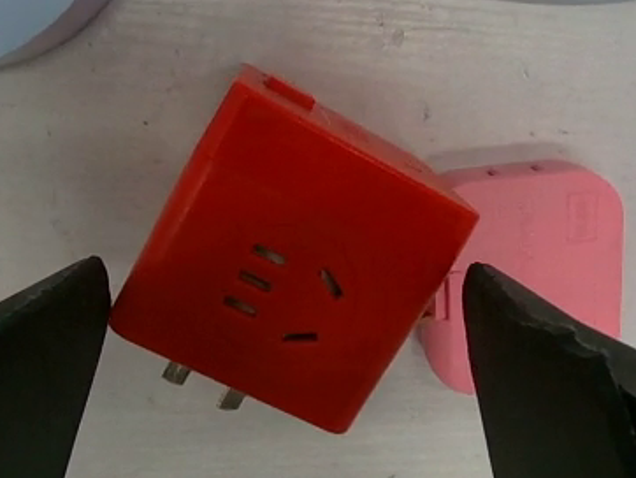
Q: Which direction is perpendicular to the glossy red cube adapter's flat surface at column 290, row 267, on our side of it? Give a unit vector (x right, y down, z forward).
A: [0.09, 0.29, -0.95]
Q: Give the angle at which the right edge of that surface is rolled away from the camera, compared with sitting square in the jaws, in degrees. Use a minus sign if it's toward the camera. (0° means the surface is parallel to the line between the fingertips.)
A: 5
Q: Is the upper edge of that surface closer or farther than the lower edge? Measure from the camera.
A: closer
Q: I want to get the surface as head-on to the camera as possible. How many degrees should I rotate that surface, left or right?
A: turn it left by 3 degrees
